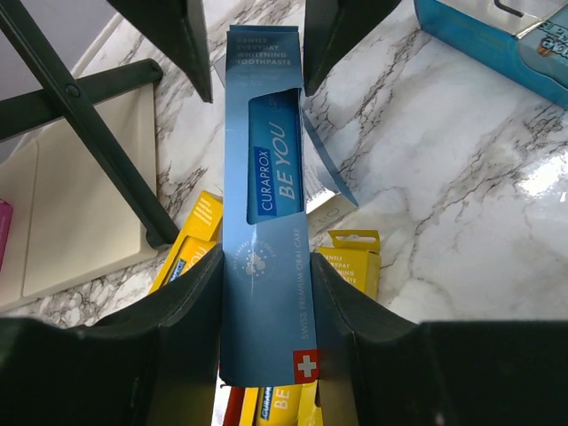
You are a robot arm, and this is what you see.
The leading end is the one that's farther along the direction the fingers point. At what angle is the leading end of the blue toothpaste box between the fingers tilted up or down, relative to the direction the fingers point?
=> 20 degrees up
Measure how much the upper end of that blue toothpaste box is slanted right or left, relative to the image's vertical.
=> 0 degrees
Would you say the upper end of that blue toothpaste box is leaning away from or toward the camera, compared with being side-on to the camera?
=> away from the camera
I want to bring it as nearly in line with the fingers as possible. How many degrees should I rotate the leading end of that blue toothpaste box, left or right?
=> turn it 1 degree right
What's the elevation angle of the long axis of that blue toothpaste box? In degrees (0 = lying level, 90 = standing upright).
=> 5 degrees
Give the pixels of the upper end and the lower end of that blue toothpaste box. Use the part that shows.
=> [265, 26] and [266, 386]
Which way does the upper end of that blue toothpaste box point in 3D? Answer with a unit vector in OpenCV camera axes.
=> [-0.02, -0.94, 0.35]
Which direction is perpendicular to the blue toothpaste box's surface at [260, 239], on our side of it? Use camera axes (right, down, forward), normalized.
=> [0.07, -0.34, -0.94]
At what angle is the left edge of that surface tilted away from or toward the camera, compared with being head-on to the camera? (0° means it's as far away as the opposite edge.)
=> 1 degree toward the camera
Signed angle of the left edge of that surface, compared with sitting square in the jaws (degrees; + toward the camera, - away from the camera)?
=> 5
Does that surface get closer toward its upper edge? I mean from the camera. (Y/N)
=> N
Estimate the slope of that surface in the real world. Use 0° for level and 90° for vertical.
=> 35 degrees
